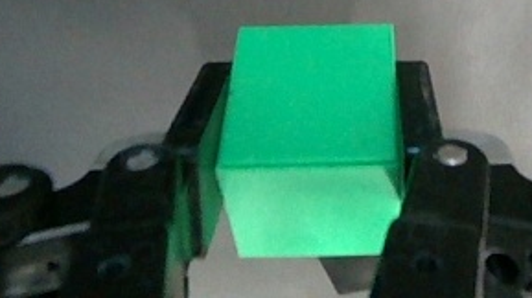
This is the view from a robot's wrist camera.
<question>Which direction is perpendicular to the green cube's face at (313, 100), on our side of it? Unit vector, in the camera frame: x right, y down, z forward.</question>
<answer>[-0.08, -0.57, -0.82]</answer>
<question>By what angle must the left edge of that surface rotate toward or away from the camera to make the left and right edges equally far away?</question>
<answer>Turn it 2° toward the camera.</answer>
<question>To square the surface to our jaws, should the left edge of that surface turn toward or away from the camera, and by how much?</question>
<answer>Turn it 2° away from the camera.</answer>
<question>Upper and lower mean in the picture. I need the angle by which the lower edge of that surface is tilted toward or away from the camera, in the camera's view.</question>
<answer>38° toward.</answer>
